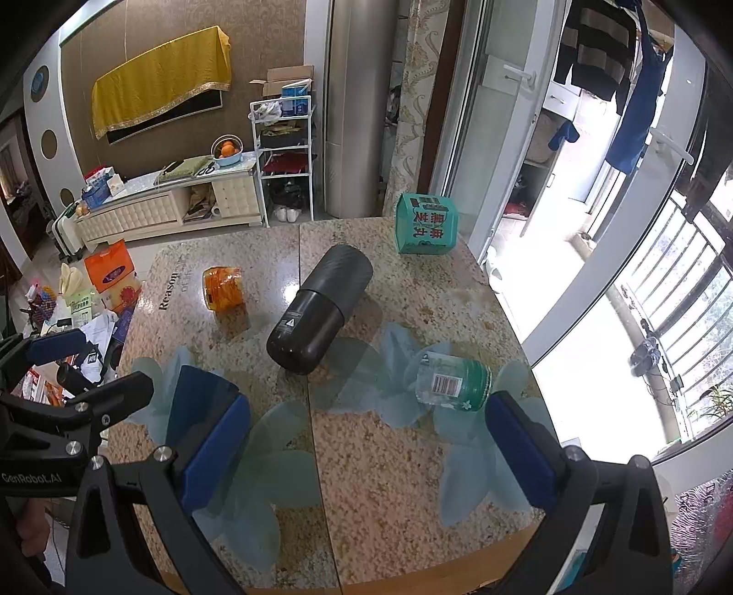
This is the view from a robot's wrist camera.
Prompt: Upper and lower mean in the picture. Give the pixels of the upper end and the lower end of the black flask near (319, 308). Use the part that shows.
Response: (356, 248) and (285, 368)

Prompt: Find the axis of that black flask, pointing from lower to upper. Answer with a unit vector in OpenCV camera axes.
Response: [0.37, -0.75, 0.55]

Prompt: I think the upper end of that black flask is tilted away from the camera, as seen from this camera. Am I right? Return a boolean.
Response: True

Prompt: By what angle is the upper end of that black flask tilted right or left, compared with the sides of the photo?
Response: Right by 30°

